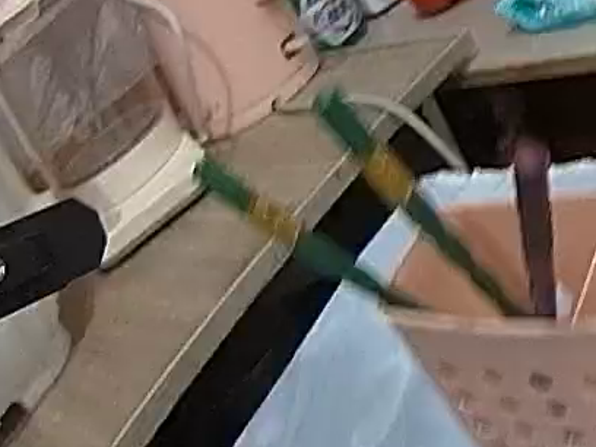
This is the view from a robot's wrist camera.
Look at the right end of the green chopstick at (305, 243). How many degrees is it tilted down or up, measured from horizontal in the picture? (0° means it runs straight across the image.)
34 degrees down
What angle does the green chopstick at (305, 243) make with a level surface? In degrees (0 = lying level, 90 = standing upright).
64 degrees
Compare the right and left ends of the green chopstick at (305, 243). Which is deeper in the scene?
Right
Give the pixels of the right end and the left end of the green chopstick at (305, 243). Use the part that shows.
(418, 316) and (197, 165)
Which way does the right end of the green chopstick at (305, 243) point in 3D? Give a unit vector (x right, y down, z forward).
[0.82, 0.52, 0.23]
